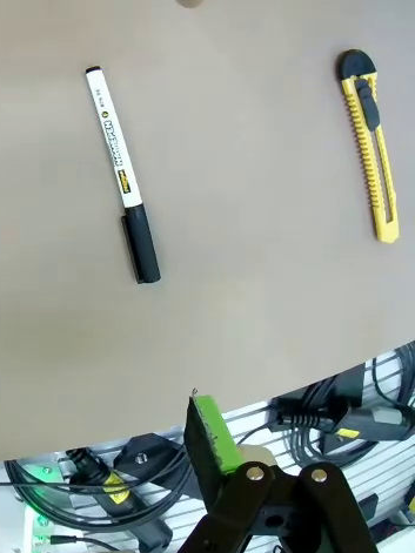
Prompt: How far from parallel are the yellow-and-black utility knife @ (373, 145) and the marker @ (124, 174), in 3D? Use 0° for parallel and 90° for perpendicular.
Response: 6 degrees.

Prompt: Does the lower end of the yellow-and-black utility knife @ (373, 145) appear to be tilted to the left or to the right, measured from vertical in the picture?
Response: Right.

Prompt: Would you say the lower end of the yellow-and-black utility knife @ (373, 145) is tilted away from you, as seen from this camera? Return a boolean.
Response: True

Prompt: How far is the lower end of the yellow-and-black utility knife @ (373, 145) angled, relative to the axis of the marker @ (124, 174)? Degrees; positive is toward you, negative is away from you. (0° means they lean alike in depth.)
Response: -6

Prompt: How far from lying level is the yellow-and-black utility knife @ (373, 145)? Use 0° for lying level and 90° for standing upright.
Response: 2 degrees.

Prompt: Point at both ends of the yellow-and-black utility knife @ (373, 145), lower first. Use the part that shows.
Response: (387, 242) and (347, 50)

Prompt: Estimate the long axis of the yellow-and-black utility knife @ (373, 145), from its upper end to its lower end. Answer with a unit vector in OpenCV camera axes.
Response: x=0.23, y=0.90, z=0.37

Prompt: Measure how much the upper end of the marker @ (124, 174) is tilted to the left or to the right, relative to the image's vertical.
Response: 15 degrees left.

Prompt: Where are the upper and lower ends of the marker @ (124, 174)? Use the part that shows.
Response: (92, 67) and (151, 282)

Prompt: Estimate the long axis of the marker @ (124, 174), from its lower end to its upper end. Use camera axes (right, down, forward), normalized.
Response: x=-0.18, y=-0.94, z=-0.29

